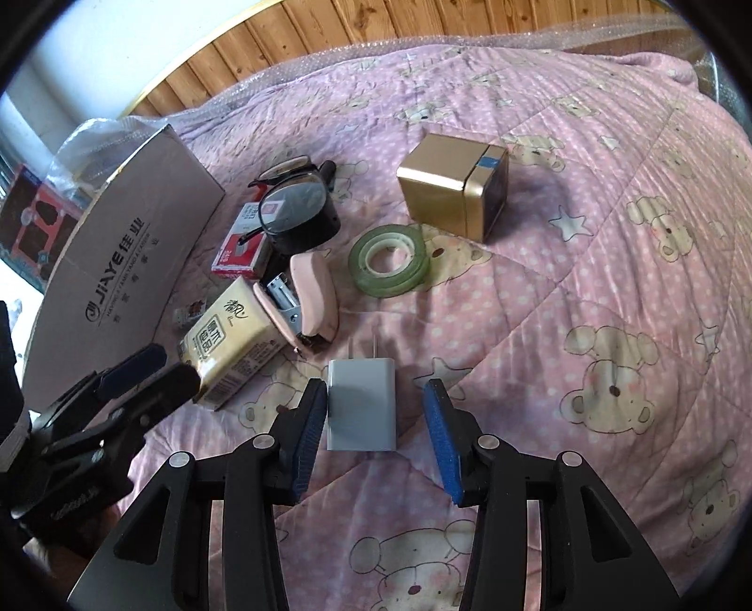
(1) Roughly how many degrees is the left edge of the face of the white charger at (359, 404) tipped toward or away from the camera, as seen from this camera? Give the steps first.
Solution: Normal (right, down, forward): (-0.10, -0.35, -0.93)
Result: away by 9 degrees
